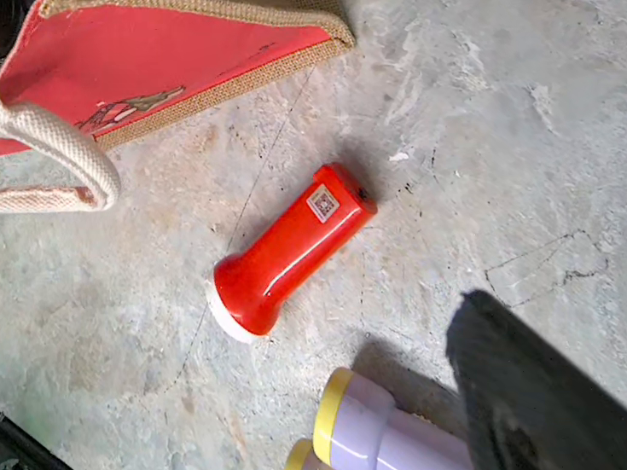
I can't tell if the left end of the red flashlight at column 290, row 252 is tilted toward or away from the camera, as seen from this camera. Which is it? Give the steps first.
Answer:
Ends: left column 218, row 323; right column 360, row 183
Axis, right to left (right, down, forward): (-0.70, 0.63, 0.34)
Result: away
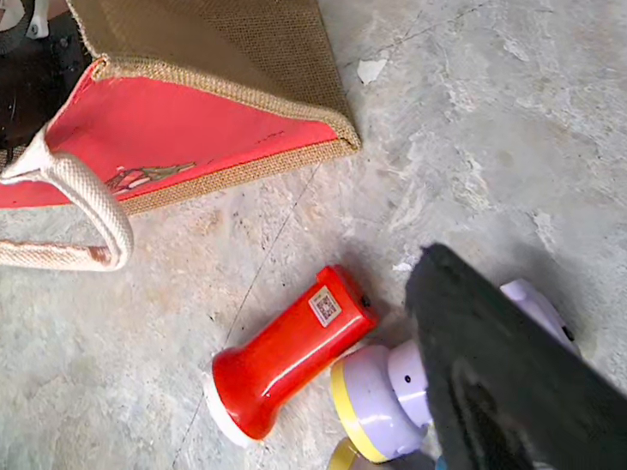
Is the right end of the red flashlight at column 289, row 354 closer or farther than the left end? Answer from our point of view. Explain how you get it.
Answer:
Ends: right column 360, row 289; left column 215, row 422
Axis, left to right (right, down, forward): (0.73, -0.64, -0.23)
Result: closer
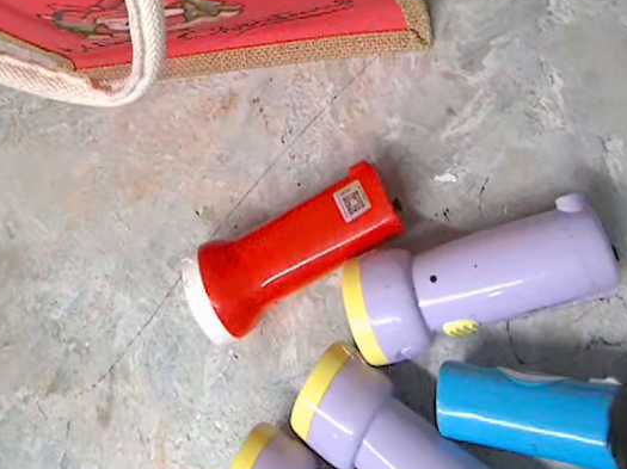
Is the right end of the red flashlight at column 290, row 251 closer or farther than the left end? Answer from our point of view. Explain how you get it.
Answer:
Ends: right column 389, row 195; left column 189, row 309
Axis, left to right (right, down, forward): (0.88, -0.46, -0.13)
Result: closer
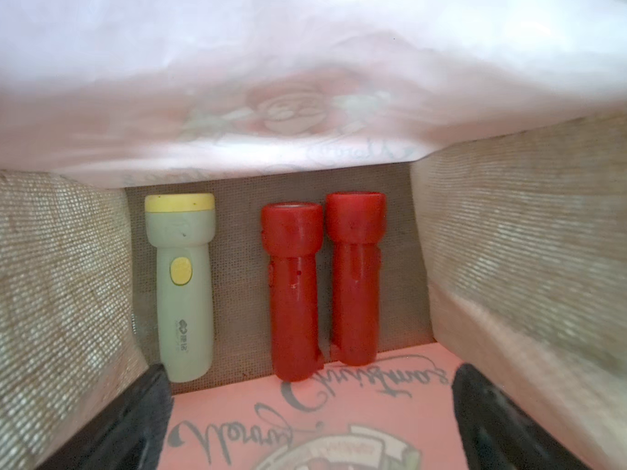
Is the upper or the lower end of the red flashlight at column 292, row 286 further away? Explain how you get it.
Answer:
Ends: upper column 289, row 202; lower column 295, row 381
Axis, lower to upper (right, down, forward): (-0.02, -0.96, -0.27)
Result: lower
